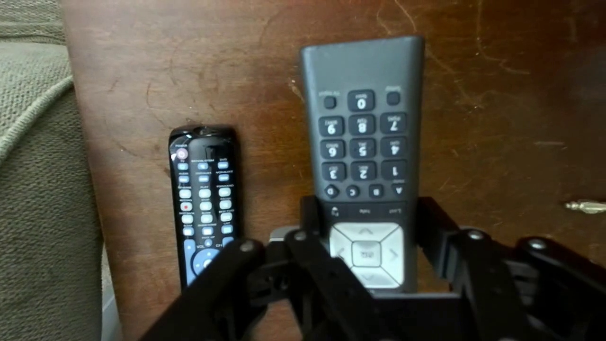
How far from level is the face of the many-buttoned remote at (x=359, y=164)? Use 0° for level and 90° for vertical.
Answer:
21°
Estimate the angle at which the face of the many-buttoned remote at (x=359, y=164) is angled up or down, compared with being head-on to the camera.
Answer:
16° down
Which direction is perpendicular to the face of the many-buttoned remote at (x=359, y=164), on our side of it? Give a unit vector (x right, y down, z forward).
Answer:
(-0.22, 0.29, -0.93)
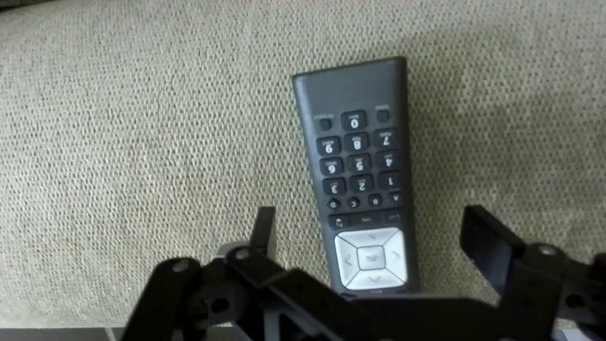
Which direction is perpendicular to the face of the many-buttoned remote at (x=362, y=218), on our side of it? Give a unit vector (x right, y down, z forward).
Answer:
(-0.08, 0.31, -0.95)
